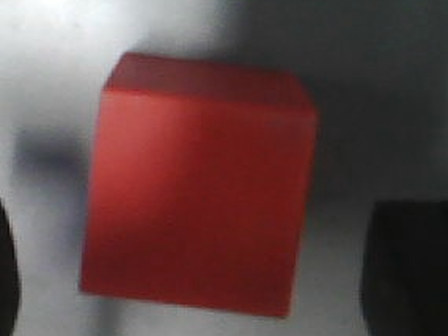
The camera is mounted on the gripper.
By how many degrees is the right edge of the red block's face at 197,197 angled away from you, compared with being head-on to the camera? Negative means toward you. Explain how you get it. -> Normal (right, down, forward): (-0.02, 0.24, -0.97)
Result: -3
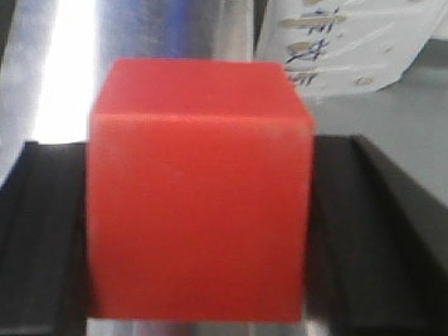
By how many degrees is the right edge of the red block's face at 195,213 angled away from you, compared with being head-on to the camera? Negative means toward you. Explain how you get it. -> Normal (right, down, forward): (0.11, 0.41, -0.90)
Result: 4
